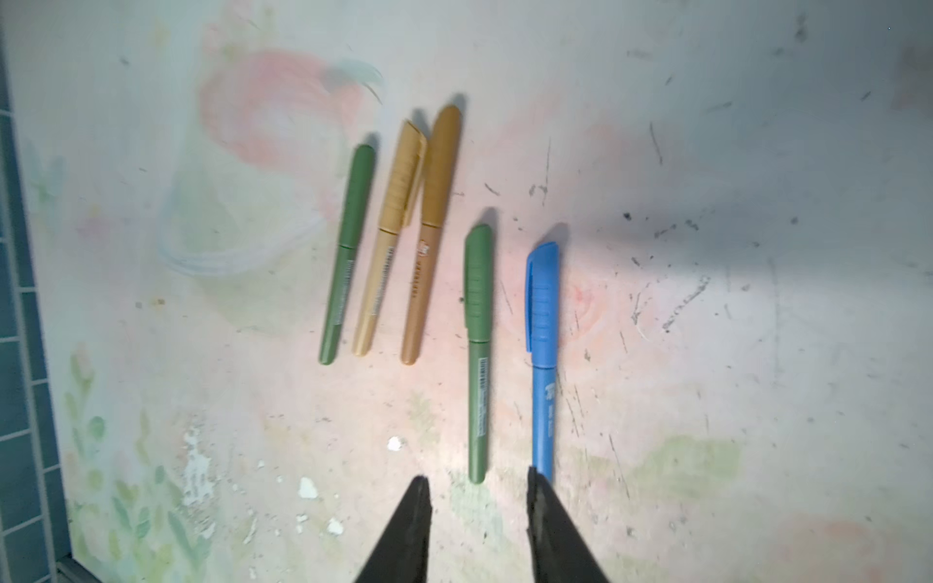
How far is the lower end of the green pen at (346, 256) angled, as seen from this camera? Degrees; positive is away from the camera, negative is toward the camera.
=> 13
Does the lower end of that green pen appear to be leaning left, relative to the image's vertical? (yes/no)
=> yes
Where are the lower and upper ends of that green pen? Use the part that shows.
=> (326, 364) and (366, 144)
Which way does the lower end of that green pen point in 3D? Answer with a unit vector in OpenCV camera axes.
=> (-0.28, 0.94, 0.21)
